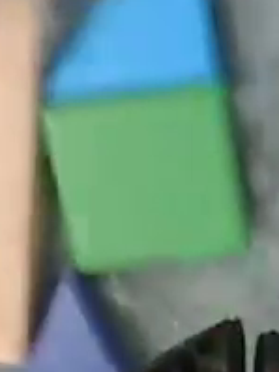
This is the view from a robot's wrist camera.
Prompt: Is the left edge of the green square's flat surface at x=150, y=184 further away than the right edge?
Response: Yes

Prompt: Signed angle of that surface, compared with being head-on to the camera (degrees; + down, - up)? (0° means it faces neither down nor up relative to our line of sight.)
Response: 19

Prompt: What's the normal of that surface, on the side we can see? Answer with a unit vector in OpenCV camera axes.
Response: [-0.15, 0.32, -0.93]

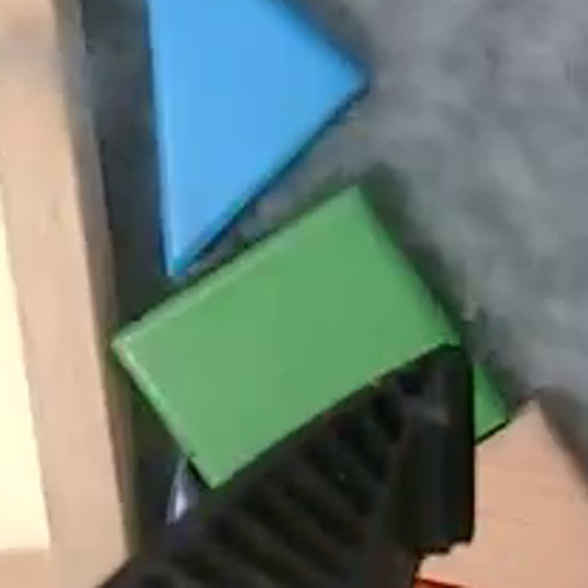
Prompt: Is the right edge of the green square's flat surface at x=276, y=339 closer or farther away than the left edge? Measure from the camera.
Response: Closer

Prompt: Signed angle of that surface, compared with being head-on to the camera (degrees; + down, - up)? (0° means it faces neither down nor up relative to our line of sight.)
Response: 16

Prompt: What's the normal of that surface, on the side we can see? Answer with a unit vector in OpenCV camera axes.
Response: [-0.15, 0.23, -0.96]

